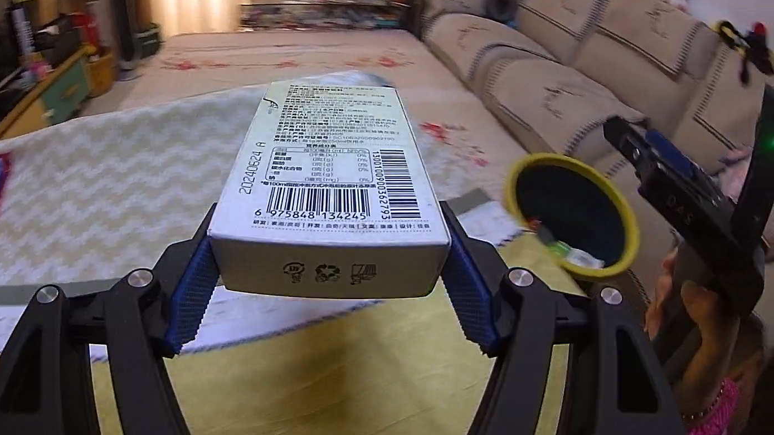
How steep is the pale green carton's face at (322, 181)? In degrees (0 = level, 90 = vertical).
3°
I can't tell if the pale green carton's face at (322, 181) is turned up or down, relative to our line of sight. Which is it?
up
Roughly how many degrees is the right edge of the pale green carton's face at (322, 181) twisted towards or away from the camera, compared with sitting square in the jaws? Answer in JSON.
{"direction": "none", "degrees": 0}
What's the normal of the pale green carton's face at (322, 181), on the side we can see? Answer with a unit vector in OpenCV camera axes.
(0.13, -0.69, -0.71)
